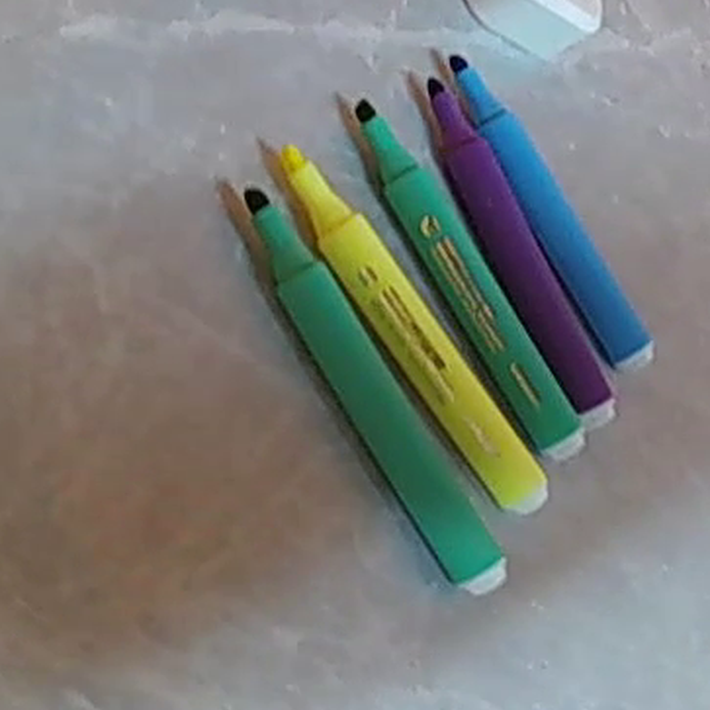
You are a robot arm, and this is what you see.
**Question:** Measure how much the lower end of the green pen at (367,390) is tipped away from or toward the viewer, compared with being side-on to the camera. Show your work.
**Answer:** Ends: lower (490,590); upper (250,188)
Axis, upper to lower (right, down, forward): (0.51, 0.86, 0.03)
Result: 3 deg away.

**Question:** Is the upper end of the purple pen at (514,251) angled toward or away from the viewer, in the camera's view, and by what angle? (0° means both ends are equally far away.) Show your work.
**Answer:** Ends: upper (426,80); lower (604,422)
Axis, lower to upper (right, down, forward): (-0.45, -0.89, 0.08)
Result: 6 deg away.

